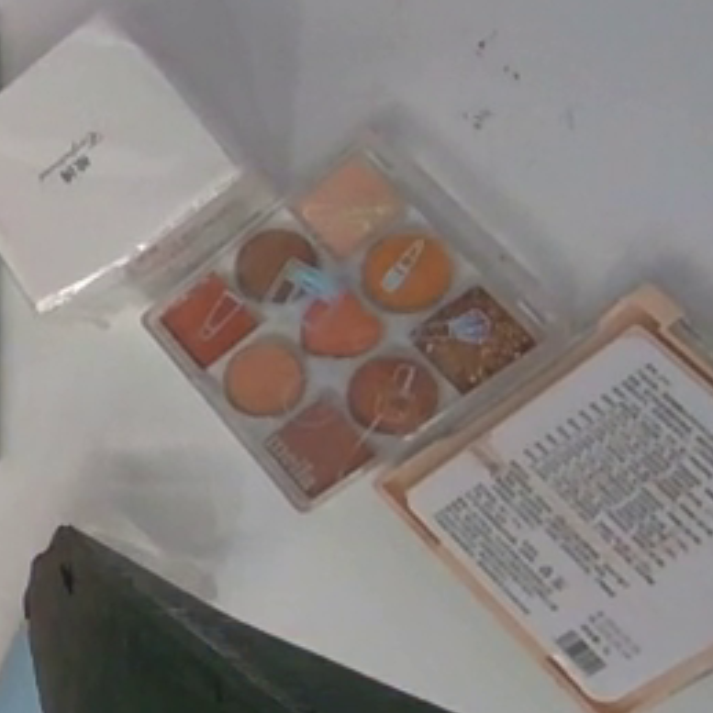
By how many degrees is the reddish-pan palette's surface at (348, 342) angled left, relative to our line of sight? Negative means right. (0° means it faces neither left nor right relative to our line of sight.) 6
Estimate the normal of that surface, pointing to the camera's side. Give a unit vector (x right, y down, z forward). x=-0.10, y=-0.05, z=-0.99
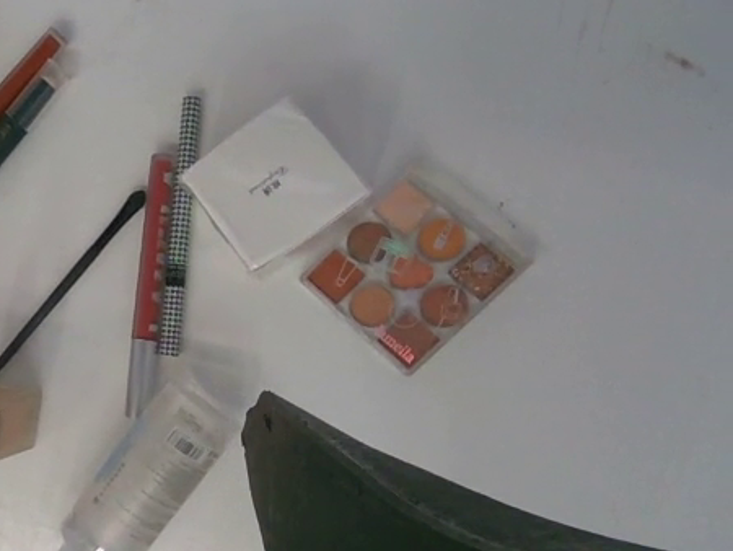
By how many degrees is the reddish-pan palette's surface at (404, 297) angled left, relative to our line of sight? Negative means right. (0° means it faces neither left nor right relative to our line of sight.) -7
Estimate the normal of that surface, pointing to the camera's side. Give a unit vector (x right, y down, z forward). x=0.08, y=-0.16, z=-0.98
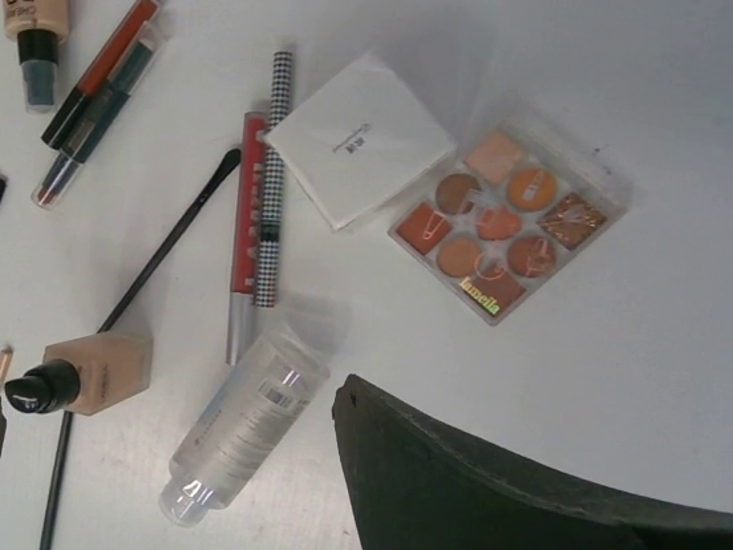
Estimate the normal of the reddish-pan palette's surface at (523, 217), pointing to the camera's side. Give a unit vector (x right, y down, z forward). x=-0.09, y=-0.01, z=-1.00
